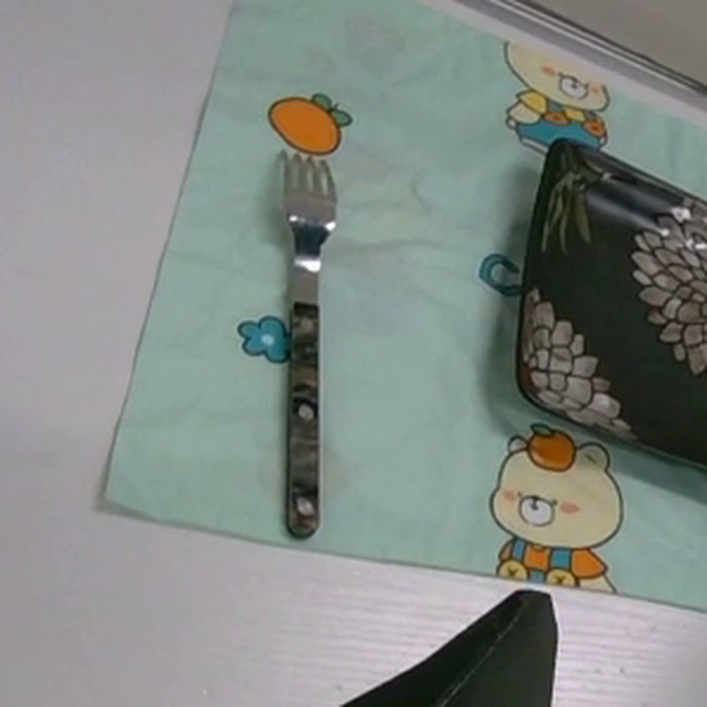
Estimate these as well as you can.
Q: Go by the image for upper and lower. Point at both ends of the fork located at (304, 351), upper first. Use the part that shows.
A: (309, 156) and (300, 537)
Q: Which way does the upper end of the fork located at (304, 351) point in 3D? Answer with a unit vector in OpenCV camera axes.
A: x=0.02, y=-0.87, z=0.49
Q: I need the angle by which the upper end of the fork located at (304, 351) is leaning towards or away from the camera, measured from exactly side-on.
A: Away by 31 degrees.
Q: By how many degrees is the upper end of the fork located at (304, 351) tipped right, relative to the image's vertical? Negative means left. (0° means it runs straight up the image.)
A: 1
